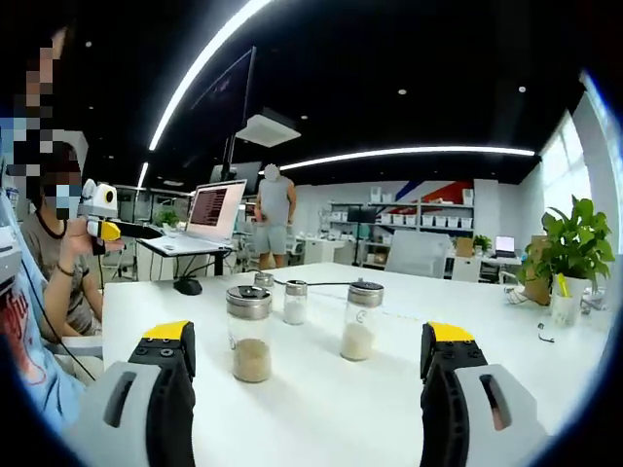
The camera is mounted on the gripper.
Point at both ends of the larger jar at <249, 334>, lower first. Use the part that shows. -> <254, 382> and <246, 286>
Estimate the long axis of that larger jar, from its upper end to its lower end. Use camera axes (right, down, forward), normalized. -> (-0.05, 1.00, 0.06)
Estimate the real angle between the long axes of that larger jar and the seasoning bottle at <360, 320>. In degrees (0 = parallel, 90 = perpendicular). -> 1 degree
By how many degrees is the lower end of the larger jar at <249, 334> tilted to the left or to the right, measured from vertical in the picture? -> 5 degrees to the right
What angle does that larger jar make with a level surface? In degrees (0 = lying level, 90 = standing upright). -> 88 degrees
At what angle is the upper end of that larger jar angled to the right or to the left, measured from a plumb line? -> 2 degrees to the left
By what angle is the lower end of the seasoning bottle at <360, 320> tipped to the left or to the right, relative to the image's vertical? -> 7 degrees to the left
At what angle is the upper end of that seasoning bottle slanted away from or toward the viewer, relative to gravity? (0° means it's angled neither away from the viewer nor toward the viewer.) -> 3 degrees toward the viewer
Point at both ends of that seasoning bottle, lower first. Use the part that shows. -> <354, 360> and <365, 280>
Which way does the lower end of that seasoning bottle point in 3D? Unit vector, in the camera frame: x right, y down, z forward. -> (-0.03, 1.00, 0.05)
